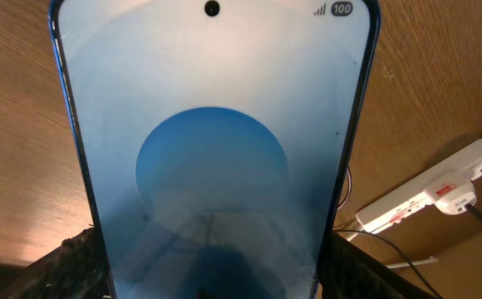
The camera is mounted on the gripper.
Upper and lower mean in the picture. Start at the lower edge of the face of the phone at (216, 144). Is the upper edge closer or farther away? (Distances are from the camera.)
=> Closer
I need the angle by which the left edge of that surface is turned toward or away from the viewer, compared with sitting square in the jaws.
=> Away by 2 degrees
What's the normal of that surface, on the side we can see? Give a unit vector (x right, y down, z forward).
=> x=0.04, y=0.38, z=-0.92
